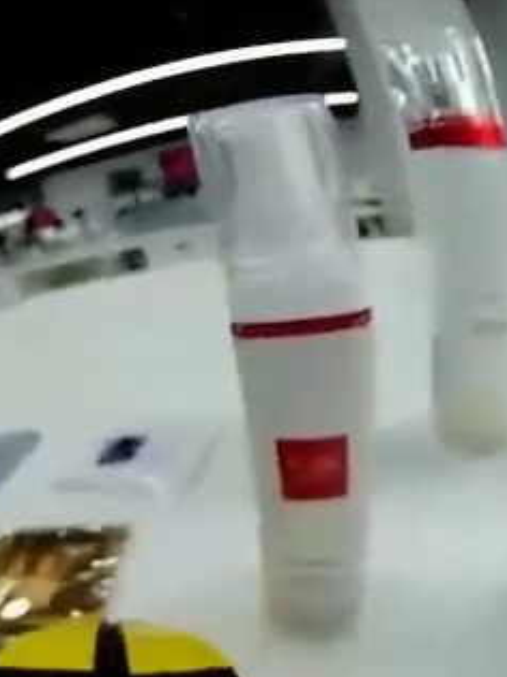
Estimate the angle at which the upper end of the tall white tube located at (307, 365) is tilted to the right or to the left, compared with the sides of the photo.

Left by 5°.

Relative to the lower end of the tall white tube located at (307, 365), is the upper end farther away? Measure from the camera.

No.

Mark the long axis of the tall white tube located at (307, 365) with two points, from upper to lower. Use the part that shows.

(259, 101) and (308, 635)

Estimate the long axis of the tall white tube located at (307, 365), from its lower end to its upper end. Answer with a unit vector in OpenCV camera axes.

[-0.13, -0.97, -0.22]

